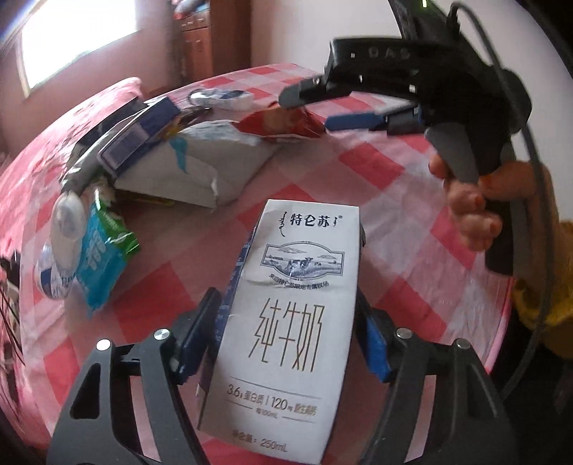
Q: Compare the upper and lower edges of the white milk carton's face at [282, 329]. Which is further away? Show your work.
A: Normal (right, down, forward): (-0.12, -0.62, -0.78)
Result: The upper edge.
